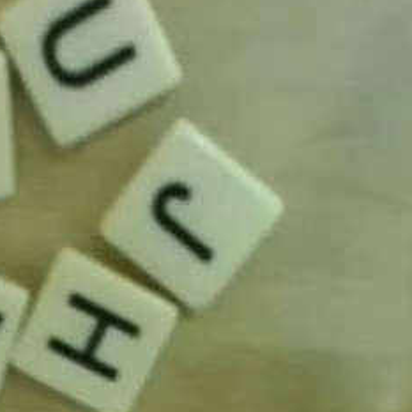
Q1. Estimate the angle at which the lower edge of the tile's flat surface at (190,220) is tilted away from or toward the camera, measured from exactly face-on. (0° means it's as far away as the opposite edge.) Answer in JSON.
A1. {"direction": "away", "degrees": 7}

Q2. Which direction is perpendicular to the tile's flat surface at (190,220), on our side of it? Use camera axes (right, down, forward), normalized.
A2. (-0.03, 0.12, -0.99)

